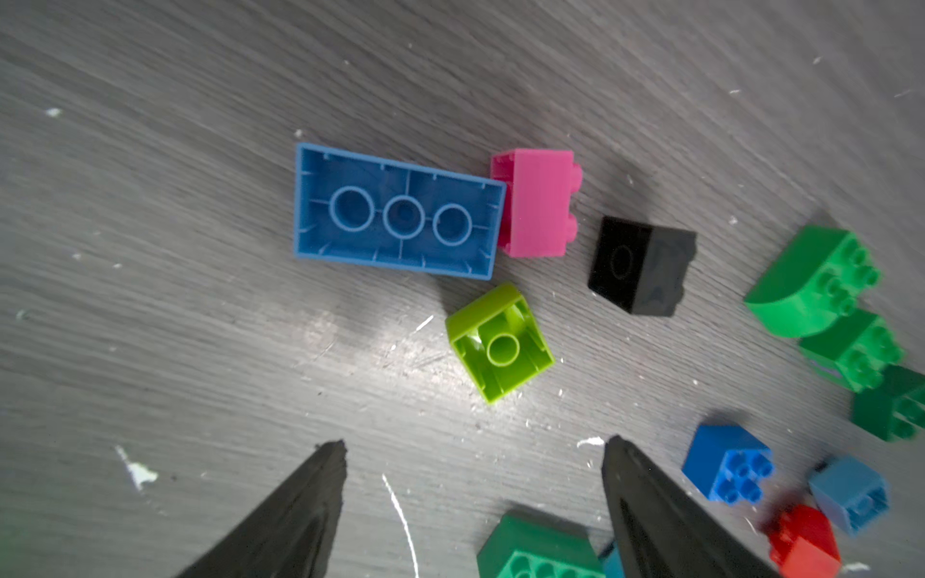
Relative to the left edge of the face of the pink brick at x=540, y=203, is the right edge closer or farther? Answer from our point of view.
farther
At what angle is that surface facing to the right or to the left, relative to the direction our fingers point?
to the right by 10 degrees
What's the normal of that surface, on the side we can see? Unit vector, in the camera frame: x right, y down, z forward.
x=0.15, y=0.31, z=-0.94
